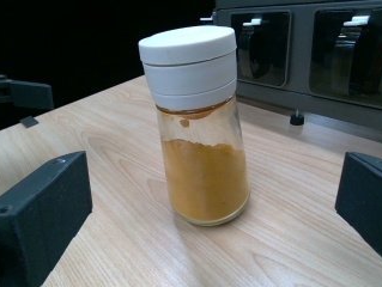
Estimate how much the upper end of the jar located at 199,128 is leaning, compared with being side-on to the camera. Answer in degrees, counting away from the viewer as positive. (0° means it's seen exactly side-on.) -32
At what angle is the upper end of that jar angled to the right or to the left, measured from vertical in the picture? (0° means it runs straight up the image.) 8 degrees to the left
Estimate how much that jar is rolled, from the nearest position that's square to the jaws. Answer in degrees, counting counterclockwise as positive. 8
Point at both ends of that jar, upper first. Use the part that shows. 185,27 and 211,225
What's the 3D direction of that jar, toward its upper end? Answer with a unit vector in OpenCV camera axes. [-0.13, -0.85, -0.51]
